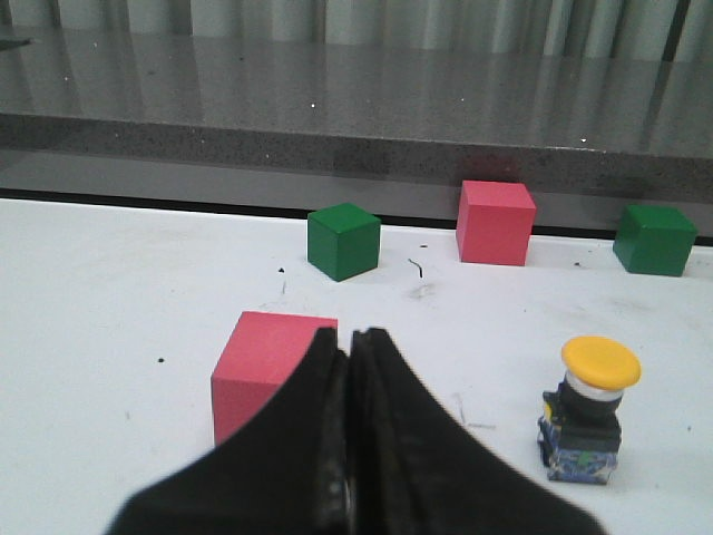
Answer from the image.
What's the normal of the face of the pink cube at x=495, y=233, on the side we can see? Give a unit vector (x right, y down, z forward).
x=-0.10, y=0.50, z=-0.86
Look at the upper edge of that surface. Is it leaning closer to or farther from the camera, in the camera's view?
closer to the camera
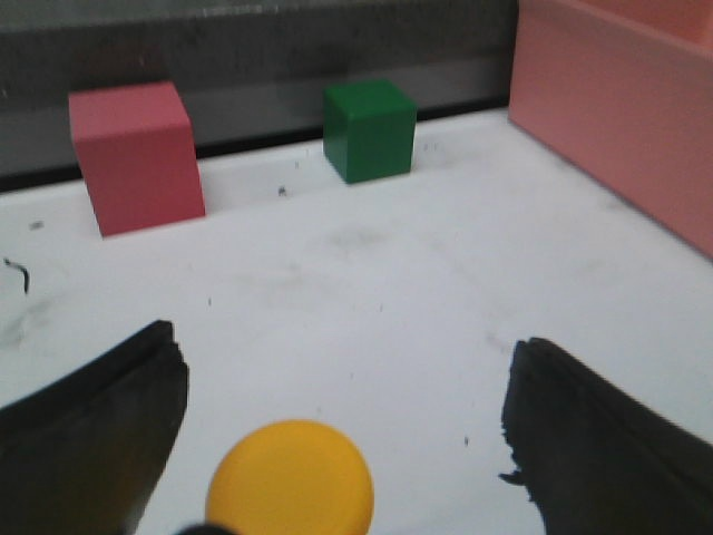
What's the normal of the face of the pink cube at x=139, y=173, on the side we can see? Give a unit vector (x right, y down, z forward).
x=0.38, y=0.59, z=-0.71
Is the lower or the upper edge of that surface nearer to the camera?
the upper edge
